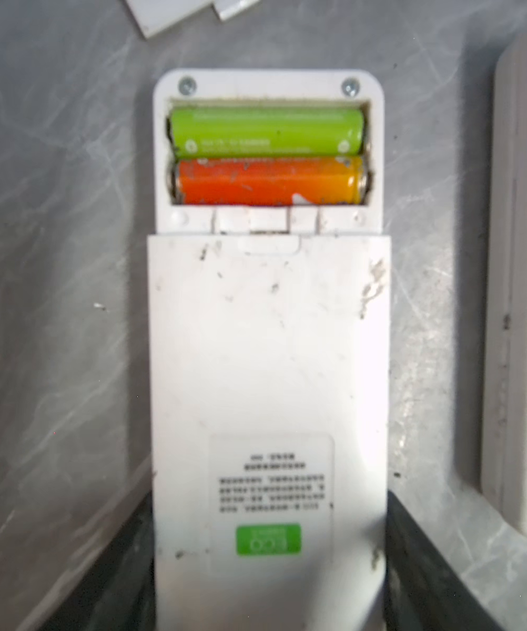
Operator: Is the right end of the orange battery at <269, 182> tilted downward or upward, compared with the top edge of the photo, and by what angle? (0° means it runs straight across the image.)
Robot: 1° up
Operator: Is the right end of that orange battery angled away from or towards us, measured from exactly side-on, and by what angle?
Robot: 3° away
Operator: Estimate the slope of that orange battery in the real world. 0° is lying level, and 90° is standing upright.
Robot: 1°
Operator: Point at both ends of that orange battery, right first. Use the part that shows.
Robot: <367, 181> and <172, 183>
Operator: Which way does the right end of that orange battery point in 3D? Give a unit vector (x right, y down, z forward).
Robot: [1.00, -0.03, 0.03]
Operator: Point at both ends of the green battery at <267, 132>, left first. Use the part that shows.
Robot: <169, 133> and <364, 131>
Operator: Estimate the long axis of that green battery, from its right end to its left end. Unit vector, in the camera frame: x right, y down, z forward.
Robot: [-1.00, 0.04, -0.04]
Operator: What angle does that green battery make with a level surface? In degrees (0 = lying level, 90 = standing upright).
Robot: 0°
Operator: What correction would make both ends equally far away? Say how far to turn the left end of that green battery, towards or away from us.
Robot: turn it 4° away from us
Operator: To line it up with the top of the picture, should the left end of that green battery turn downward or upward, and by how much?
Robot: turn it 1° up
